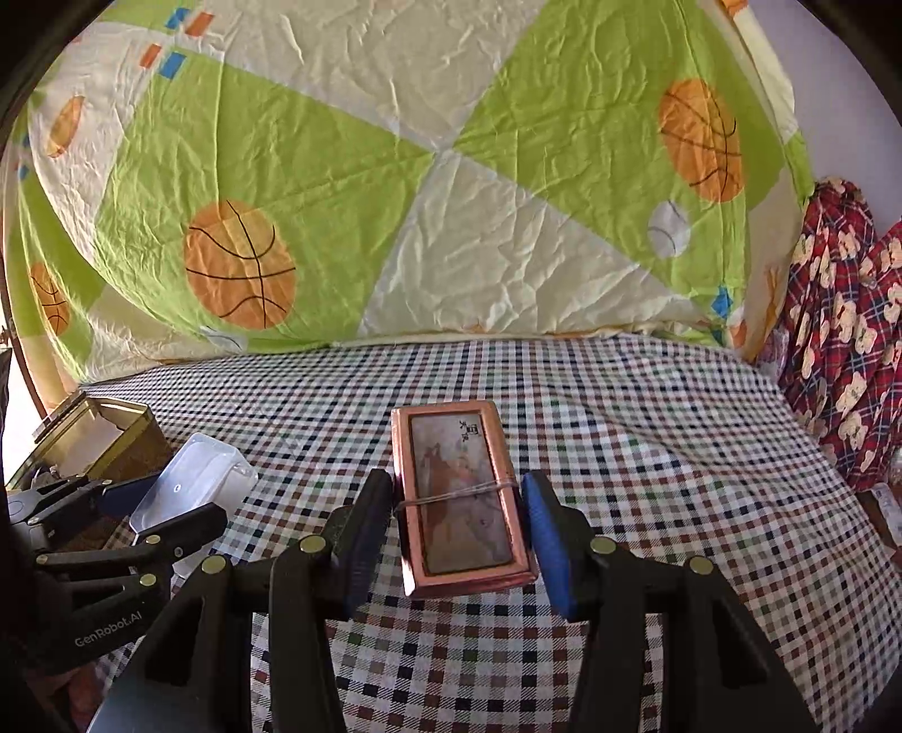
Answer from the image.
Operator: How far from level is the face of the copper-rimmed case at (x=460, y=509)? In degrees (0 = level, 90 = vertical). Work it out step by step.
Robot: Normal (right, down, forward): (0.02, -0.67, -0.74)
Up: (-0.07, -0.88, -0.48)
Result: 20 degrees.
